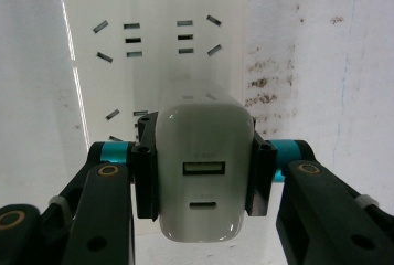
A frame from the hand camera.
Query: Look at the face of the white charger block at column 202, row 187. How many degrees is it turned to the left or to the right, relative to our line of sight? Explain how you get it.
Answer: Normal (right, down, forward): x=0.14, y=0.30, z=-0.94
Result: 10 degrees right
